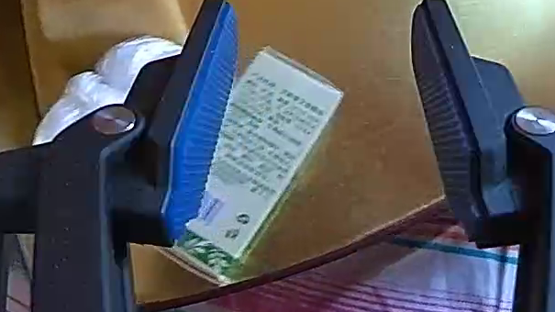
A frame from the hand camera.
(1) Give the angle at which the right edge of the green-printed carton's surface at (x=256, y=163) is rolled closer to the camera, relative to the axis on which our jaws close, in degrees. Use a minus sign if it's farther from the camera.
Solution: -6
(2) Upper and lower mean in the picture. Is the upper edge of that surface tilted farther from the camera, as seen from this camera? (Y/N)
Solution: Y
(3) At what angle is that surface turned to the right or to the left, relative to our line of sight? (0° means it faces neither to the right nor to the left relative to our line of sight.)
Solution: 1 degree right
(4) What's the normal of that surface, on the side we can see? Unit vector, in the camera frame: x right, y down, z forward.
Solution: (0.06, -0.22, -0.97)
